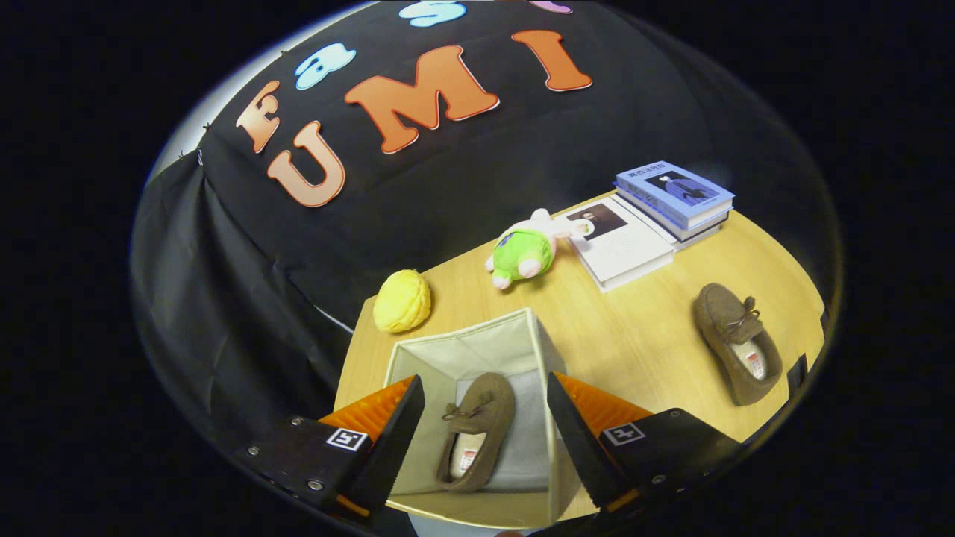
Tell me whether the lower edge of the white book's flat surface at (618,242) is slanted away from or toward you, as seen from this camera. Toward me
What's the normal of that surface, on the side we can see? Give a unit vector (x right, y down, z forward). (-0.45, -0.68, -0.58)
